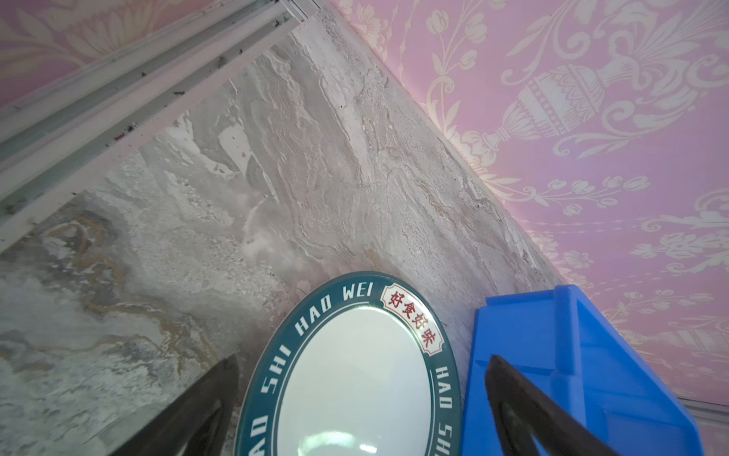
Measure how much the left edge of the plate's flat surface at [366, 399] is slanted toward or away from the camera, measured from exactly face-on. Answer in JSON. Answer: {"direction": "toward", "degrees": 34}
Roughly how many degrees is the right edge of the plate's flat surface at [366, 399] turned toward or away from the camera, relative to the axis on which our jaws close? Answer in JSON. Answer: {"direction": "away", "degrees": 32}
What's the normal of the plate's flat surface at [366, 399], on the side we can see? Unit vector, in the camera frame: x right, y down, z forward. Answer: [0.55, -0.25, -0.80]
